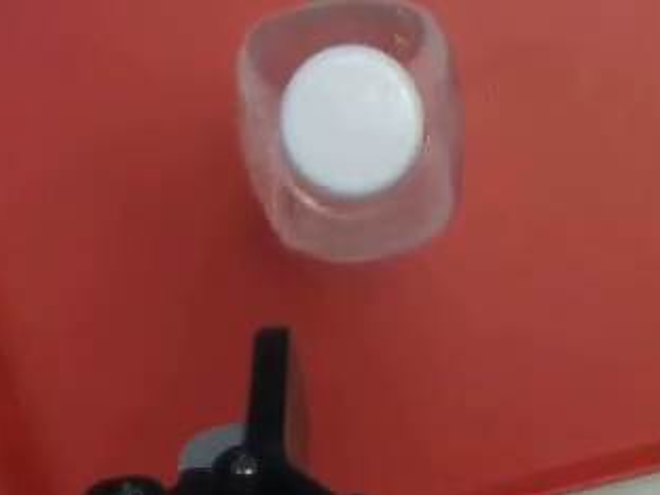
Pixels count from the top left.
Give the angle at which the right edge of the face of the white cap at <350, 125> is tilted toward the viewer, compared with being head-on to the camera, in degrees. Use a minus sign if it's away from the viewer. 0
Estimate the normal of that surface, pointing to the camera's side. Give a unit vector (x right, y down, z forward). [-0.01, 0.19, -0.98]
